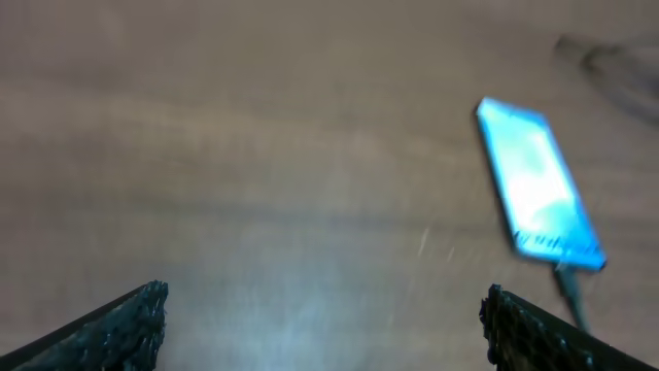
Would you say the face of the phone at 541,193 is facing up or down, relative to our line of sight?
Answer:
up
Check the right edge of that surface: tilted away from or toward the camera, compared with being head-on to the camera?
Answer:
away from the camera
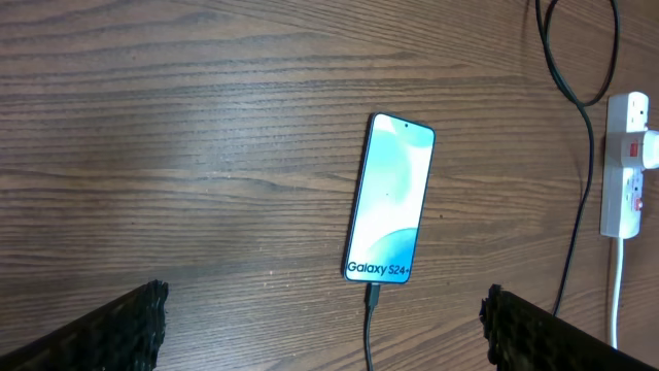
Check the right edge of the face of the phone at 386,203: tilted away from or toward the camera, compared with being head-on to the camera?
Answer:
away from the camera
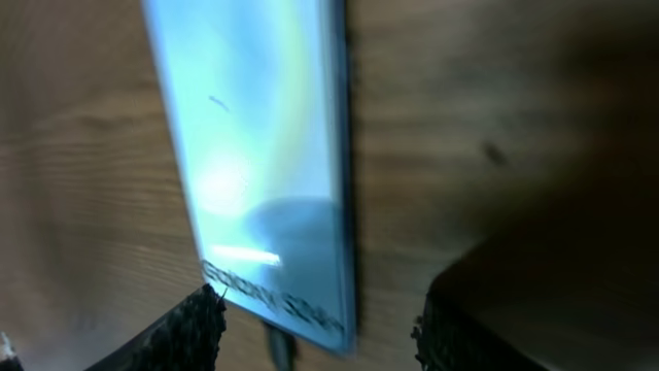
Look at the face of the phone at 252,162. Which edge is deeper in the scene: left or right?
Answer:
the left edge
